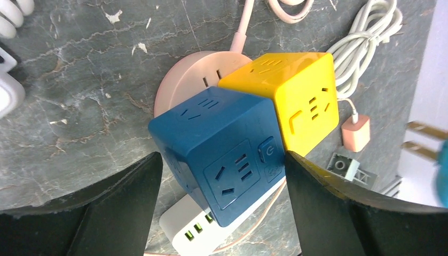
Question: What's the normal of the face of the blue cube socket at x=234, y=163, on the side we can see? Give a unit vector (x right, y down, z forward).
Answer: x=0.52, y=0.23, z=-0.82

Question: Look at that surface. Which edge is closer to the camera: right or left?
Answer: left

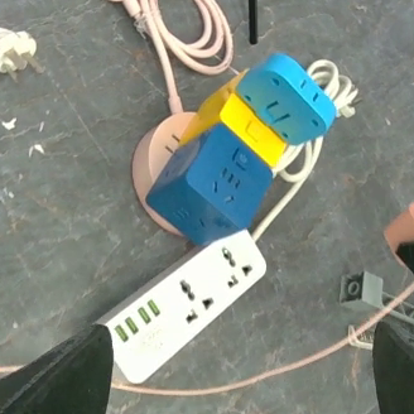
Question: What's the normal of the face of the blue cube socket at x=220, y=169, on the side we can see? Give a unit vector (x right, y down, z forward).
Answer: x=0.53, y=-0.26, z=-0.80

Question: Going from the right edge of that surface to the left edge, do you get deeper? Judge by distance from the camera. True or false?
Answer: false

